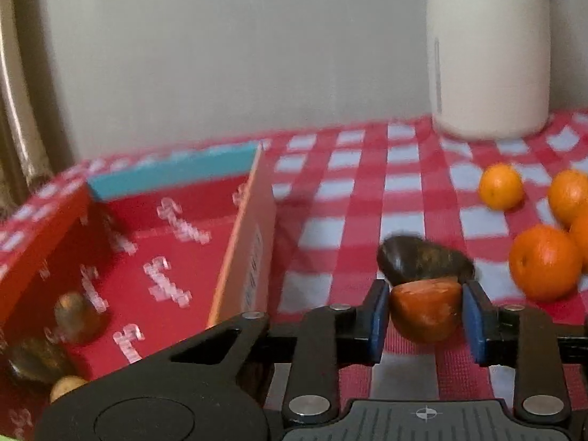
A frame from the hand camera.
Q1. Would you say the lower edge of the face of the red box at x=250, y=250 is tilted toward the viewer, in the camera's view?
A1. yes

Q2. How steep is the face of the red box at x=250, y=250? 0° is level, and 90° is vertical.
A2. 88 degrees

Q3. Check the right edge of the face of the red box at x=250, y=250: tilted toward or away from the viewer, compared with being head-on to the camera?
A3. away from the viewer

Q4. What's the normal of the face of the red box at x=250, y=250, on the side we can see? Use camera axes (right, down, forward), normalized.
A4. x=0.98, y=-0.15, z=-0.13

